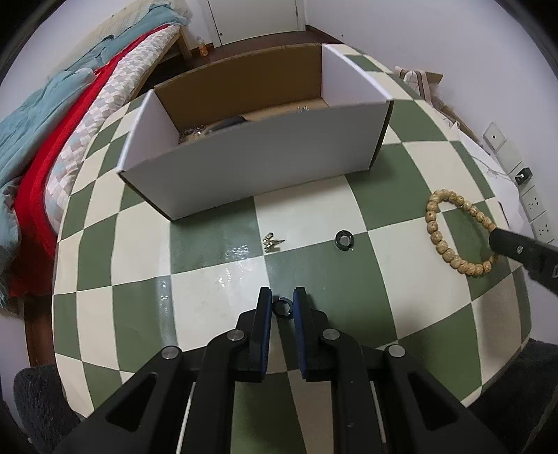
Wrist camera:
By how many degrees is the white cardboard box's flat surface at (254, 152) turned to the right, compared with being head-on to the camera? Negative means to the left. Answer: 13
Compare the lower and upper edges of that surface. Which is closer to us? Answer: Upper
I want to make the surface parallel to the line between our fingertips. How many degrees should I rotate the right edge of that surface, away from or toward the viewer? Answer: Turn it toward the viewer by 13 degrees
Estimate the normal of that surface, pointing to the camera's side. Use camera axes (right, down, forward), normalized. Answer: x=0.22, y=0.88, z=-0.41
